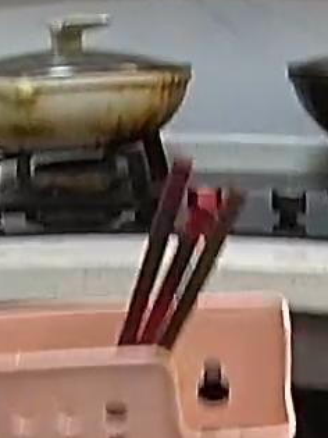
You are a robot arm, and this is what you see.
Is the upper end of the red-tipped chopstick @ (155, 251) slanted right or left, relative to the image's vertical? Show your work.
Ends: upper (183, 157); lower (126, 346)
Result: Right.
